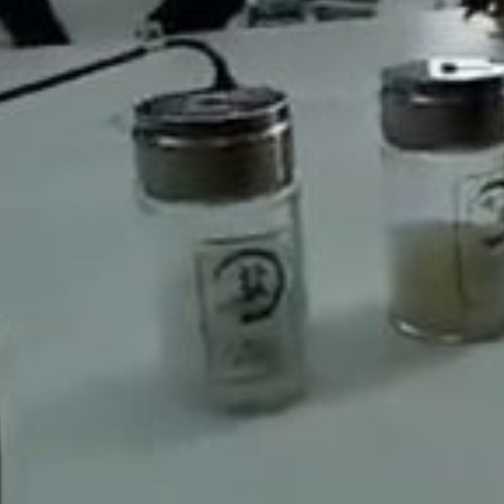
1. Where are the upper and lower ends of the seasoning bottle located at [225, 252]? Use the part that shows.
[212, 89] and [244, 412]
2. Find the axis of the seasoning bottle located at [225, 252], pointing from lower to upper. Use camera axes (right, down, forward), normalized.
[-0.07, -0.93, -0.36]
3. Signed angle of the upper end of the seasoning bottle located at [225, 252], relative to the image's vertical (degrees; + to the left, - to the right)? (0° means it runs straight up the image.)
6
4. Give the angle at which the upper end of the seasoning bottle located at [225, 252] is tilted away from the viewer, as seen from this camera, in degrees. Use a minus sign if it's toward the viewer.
-22
